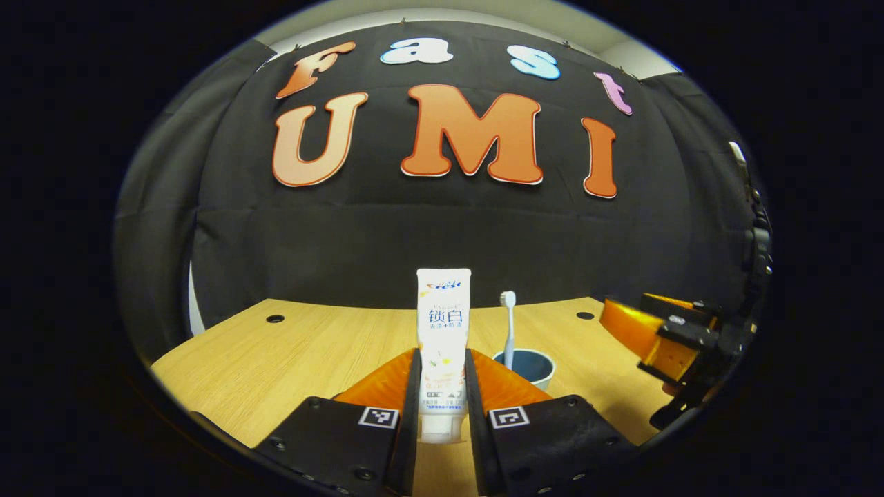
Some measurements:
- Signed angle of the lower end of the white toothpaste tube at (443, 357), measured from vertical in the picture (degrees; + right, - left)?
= 0
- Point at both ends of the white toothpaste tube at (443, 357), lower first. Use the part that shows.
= (442, 443) and (443, 268)
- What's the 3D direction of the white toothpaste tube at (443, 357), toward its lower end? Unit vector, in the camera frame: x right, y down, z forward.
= [0.00, 0.83, -0.56]
